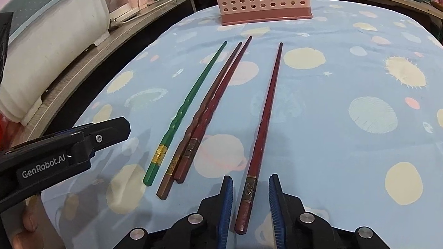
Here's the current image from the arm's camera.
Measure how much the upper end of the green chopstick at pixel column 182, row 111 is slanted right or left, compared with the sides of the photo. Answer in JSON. {"direction": "right", "degrees": 29}
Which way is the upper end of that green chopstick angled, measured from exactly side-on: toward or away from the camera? away
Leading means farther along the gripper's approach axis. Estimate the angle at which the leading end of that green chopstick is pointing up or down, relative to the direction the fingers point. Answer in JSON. {"direction": "up", "degrees": 38}
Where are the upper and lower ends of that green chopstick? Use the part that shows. column 226, row 41 and column 145, row 185
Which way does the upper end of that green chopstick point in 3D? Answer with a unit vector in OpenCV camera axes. (0.28, -0.75, 0.60)
